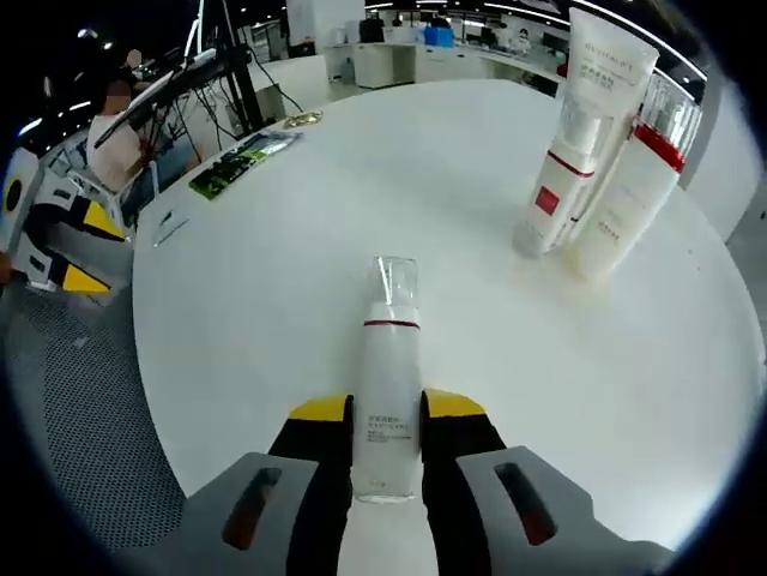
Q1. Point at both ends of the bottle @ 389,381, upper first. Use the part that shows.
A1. 397,257 and 379,502

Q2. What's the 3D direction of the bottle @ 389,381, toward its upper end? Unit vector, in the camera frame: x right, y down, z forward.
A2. [0.08, -0.83, 0.56]

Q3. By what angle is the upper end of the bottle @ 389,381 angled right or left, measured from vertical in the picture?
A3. right by 4°

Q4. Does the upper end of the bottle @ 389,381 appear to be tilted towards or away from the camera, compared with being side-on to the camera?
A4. away

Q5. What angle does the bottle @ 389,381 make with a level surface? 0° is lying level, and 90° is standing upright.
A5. 2°

